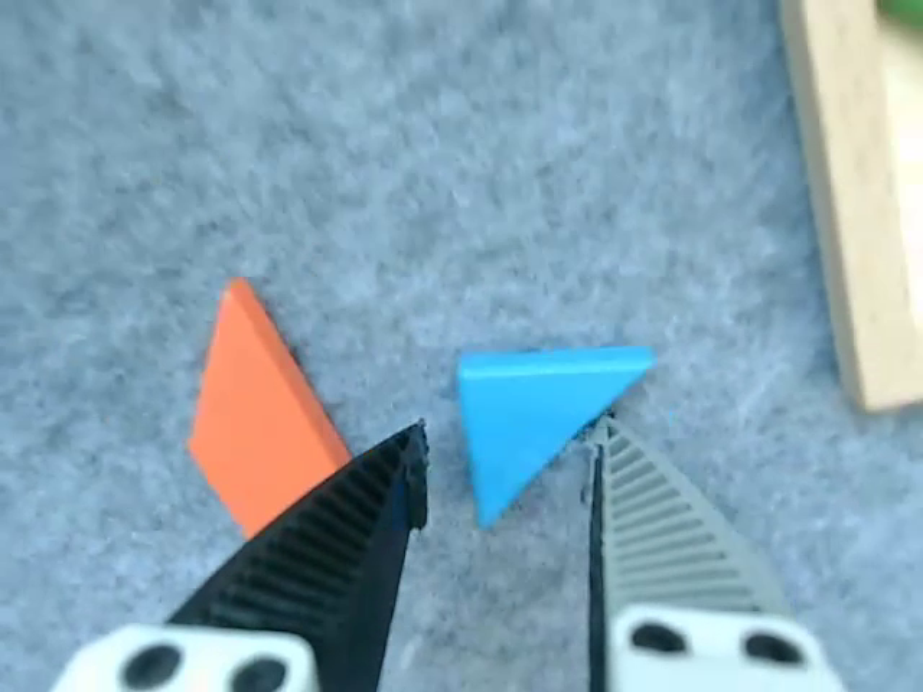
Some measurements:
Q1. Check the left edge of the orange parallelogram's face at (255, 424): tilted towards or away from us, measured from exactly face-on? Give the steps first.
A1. Normal (right, down, forward): (-0.10, 0.35, -0.93)
Result: Away from us

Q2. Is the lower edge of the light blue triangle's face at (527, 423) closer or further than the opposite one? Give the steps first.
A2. Normal (right, down, forward): (-0.04, 0.40, -0.92)
Result: Further

